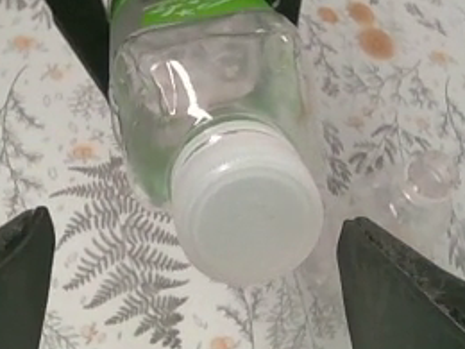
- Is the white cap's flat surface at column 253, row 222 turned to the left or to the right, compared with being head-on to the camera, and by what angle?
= 11° to the right
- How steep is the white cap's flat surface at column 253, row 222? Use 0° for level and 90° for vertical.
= 58°
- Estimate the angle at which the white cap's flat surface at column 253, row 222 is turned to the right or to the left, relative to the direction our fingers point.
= 7° to the right
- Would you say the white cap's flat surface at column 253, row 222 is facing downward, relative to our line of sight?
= yes
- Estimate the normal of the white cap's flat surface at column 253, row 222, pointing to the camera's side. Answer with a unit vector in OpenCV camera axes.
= [0.14, 0.44, -0.88]
